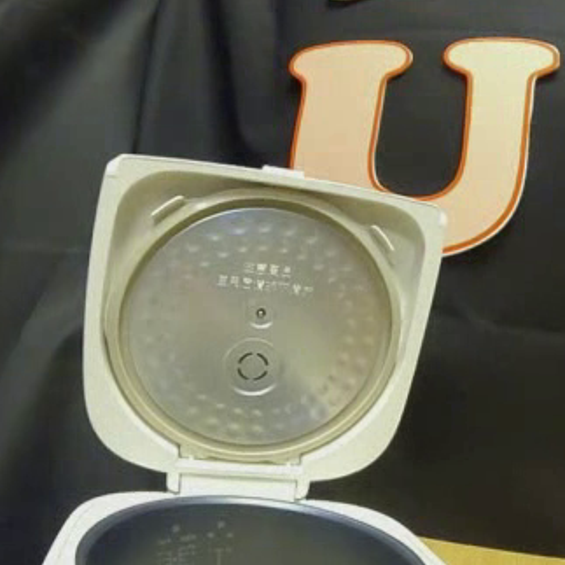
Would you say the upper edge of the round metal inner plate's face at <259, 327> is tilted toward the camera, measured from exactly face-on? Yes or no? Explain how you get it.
Normal (right, down, forward): [0.17, 0.18, -0.97]
Result: yes

